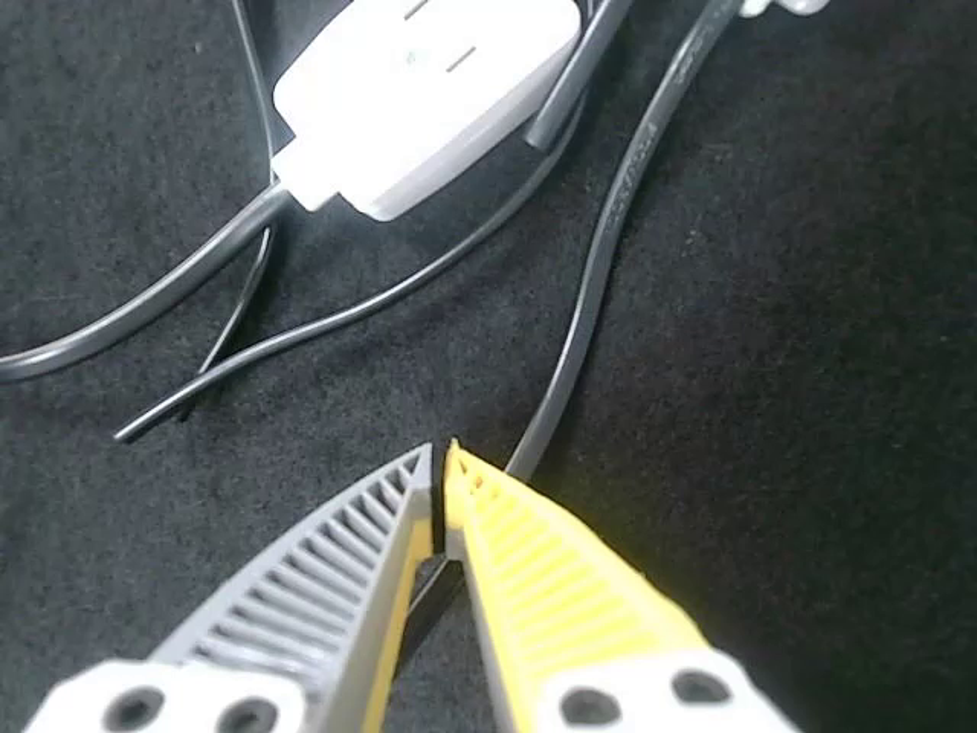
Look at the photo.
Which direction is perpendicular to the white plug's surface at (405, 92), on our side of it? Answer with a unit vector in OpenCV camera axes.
x=-0.10, y=0.04, z=-0.99

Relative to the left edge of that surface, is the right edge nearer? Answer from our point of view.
Yep.

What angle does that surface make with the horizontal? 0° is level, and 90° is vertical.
5 deg.

